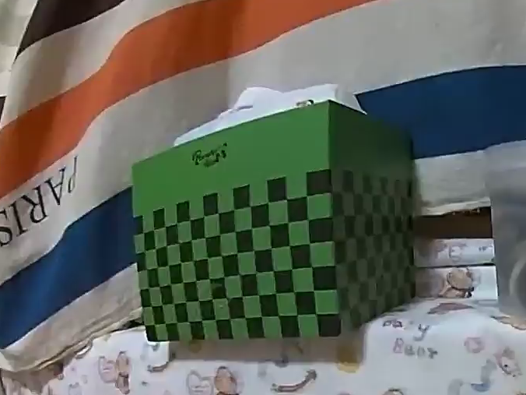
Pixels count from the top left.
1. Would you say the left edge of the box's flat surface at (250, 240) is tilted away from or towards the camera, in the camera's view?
away
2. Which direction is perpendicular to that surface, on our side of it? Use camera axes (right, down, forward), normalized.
[-0.60, -0.01, -0.80]
